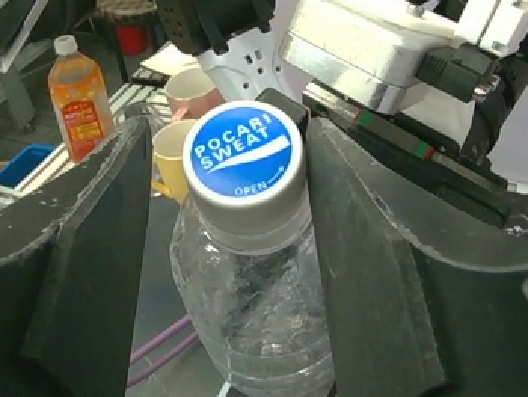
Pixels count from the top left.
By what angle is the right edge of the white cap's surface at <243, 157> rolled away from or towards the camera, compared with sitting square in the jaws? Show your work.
Normal (right, down, forward): (-0.09, -0.42, -0.90)
Line between the fingertips: (1.00, -0.01, 0.05)
Result: Towards by 7 degrees.
